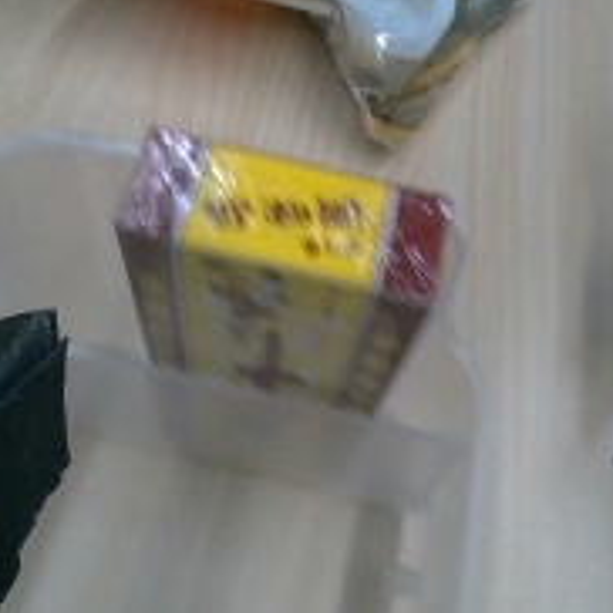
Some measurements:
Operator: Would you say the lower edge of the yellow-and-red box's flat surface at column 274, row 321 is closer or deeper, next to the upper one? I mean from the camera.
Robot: deeper
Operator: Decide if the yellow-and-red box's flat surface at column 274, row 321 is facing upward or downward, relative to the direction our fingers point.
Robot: down
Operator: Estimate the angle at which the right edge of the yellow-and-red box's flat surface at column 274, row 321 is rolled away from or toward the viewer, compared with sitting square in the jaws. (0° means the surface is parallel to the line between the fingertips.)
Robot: toward by 13 deg
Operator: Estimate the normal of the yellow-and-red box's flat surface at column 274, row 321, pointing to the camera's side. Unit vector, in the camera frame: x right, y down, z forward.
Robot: [-0.20, 0.85, -0.48]
